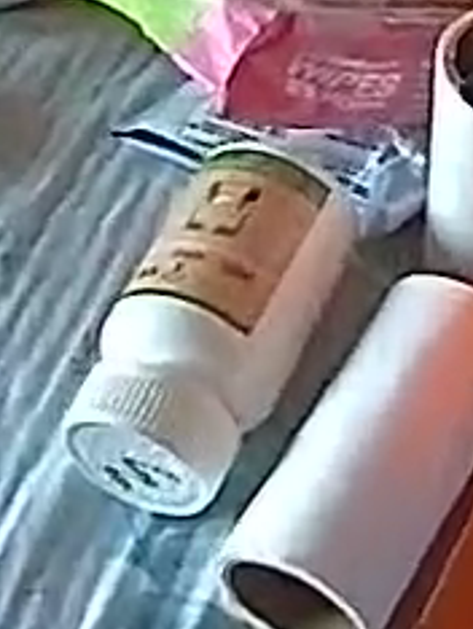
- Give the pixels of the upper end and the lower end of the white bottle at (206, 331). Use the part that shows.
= (295, 163) and (117, 497)
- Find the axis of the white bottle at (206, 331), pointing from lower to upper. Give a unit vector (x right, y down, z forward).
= [0.42, -0.81, 0.41]
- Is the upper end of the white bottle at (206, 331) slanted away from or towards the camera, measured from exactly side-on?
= Away from the camera
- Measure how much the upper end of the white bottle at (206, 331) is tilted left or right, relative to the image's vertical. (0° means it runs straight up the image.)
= 28 degrees right
